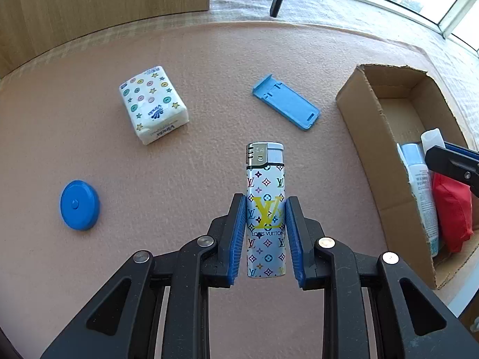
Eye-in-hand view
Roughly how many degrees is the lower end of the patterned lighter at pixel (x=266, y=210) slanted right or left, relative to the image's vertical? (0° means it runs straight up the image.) Right by 1°
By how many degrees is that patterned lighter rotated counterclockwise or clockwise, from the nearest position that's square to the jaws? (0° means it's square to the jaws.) Counterclockwise by 1°
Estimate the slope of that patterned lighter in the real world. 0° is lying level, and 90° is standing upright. 8°
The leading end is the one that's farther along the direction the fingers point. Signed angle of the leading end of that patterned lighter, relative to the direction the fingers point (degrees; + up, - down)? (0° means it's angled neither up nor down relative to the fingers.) 57
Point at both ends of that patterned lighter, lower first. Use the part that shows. (x=267, y=278) and (x=265, y=142)
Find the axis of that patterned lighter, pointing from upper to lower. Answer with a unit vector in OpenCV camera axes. (-0.01, 0.99, -0.14)
